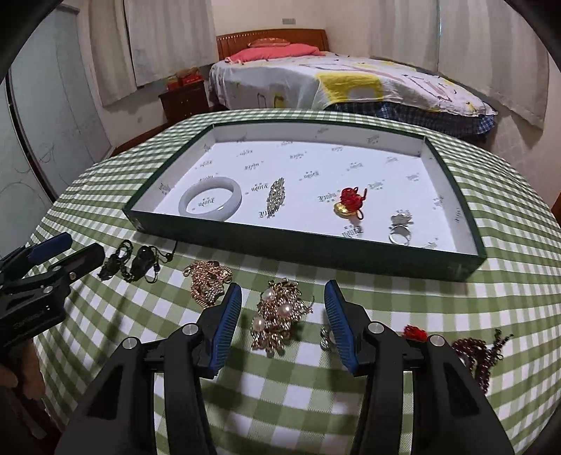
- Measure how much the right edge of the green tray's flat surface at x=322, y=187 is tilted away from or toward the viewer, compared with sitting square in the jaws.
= Toward the viewer by 5 degrees.
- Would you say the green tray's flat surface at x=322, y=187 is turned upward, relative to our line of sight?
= Yep.
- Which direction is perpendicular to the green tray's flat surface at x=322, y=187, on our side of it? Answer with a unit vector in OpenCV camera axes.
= [-0.10, -0.67, -0.73]
